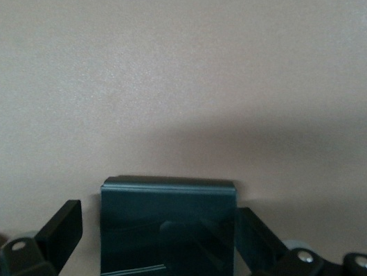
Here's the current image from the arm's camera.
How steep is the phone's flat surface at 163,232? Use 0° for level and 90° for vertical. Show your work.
Normal (right, down, forward): [-0.04, 0.09, -1.00]
Up: [-0.07, 0.10, -0.99]
Result: 2°.

